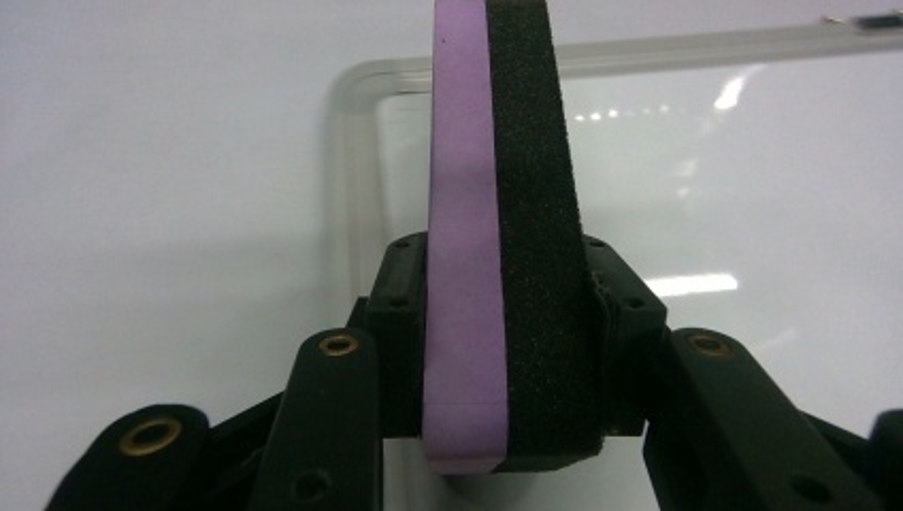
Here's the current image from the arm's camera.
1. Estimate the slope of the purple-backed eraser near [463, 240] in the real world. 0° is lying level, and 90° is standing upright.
4 degrees.
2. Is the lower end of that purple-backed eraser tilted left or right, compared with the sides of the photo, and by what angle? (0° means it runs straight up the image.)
Right by 1 degree.
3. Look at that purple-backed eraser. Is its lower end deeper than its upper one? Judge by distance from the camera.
No.
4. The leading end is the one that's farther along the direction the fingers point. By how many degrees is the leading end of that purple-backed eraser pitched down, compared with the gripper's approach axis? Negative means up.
-49
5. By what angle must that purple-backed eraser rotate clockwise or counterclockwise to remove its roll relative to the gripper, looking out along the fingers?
0 degrees.
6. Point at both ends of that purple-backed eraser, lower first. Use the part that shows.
[466, 473] and [461, 0]
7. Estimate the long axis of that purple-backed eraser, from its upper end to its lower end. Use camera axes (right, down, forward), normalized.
(0.00, 0.92, -0.39)
